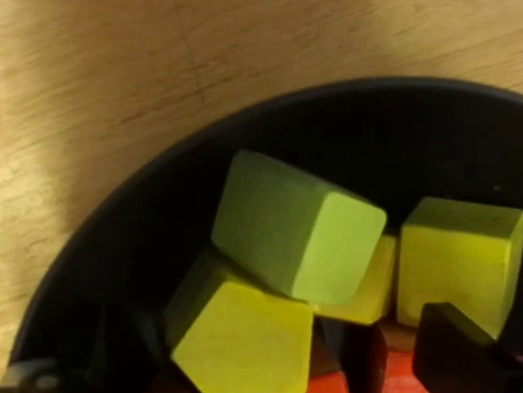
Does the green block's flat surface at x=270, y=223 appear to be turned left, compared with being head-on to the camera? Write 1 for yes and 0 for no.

1

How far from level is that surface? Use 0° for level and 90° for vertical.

57 degrees

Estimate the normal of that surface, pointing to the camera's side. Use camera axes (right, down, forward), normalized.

x=-0.67, y=-0.10, z=-0.73

